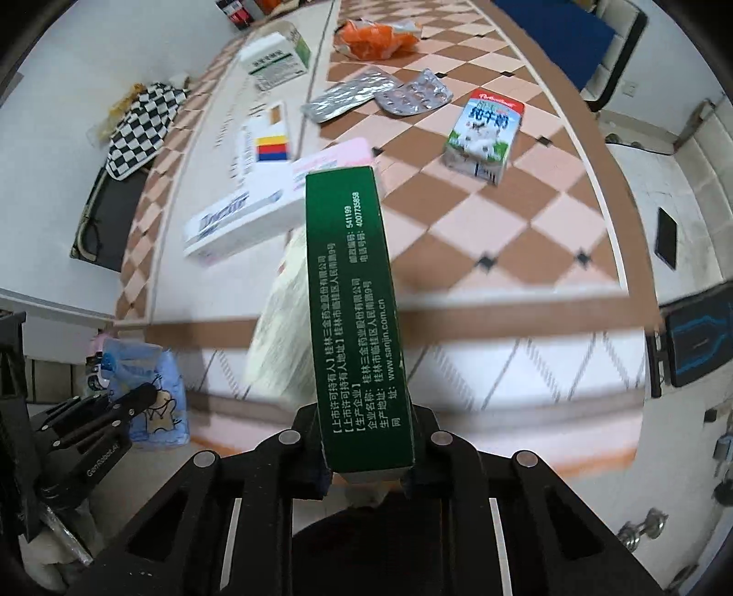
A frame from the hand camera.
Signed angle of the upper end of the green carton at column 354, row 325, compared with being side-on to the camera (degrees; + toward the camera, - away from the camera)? -14
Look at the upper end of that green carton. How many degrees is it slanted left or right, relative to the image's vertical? left by 5 deg
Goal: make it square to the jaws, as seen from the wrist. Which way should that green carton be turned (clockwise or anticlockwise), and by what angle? turn it clockwise by 6 deg
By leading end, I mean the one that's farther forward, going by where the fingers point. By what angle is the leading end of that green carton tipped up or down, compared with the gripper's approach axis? up by 62 deg
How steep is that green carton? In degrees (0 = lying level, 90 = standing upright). 2 deg
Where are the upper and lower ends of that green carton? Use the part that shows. column 341, row 168 and column 370, row 481
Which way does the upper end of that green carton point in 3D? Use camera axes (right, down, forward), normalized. x=-0.10, y=-0.96, z=0.27
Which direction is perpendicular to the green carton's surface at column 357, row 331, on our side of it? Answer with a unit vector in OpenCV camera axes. x=-0.09, y=-0.26, z=-0.96
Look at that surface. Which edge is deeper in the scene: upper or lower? upper
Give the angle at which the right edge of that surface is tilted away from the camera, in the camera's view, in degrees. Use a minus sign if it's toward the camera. -7
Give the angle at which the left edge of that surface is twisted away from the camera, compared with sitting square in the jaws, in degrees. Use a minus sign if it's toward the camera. 5
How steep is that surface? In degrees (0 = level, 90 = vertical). 12 deg
